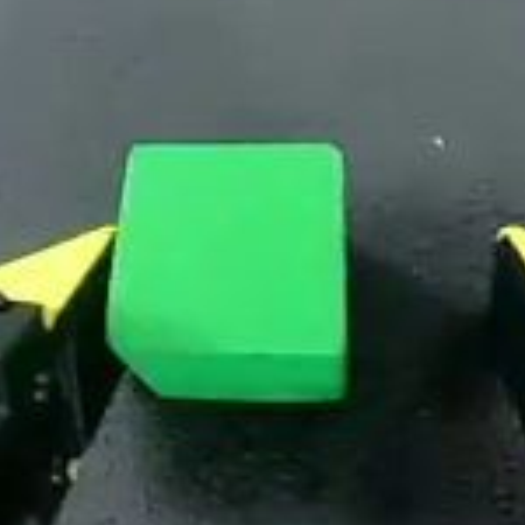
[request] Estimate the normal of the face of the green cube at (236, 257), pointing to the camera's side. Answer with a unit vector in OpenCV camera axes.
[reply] x=-0.10, y=-0.39, z=-0.92
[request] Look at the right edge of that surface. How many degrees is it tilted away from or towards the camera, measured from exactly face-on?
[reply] 8 degrees towards
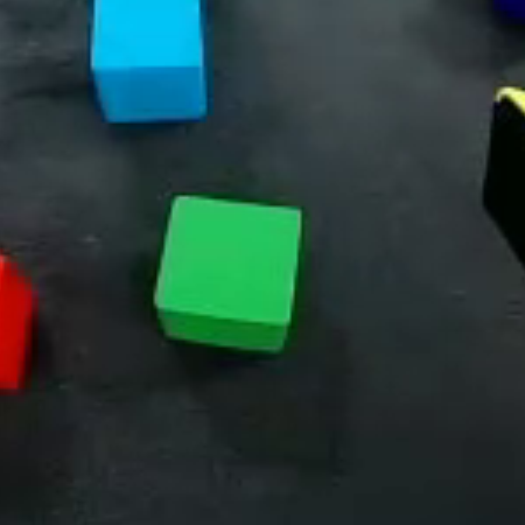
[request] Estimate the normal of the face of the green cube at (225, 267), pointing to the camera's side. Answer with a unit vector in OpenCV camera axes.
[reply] x=0.04, y=-0.35, z=-0.94
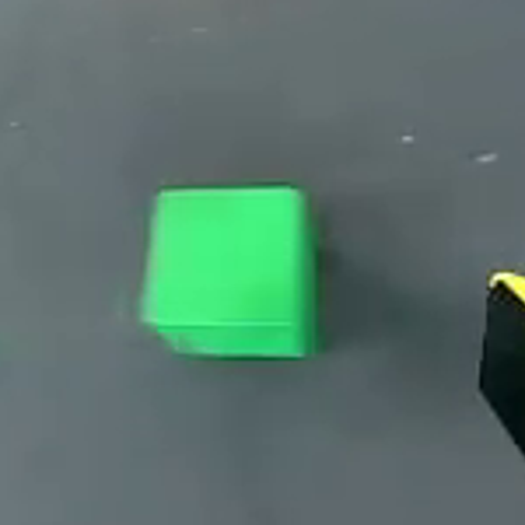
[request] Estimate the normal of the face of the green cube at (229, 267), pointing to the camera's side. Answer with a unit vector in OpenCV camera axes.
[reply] x=-0.15, y=-0.31, z=-0.94
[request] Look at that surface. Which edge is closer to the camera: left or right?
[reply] Right
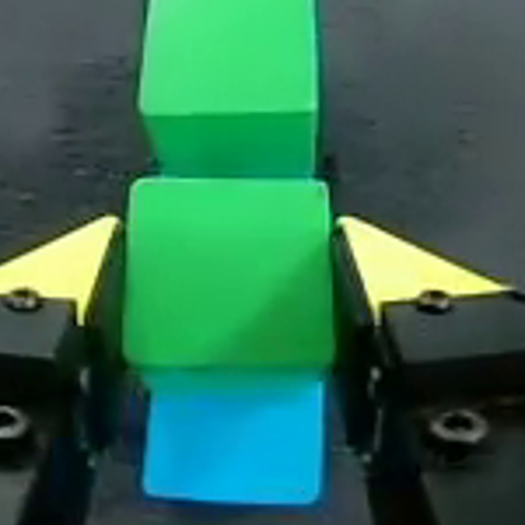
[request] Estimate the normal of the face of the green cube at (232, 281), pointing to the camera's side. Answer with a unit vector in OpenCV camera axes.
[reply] x=0.01, y=-0.25, z=-0.97
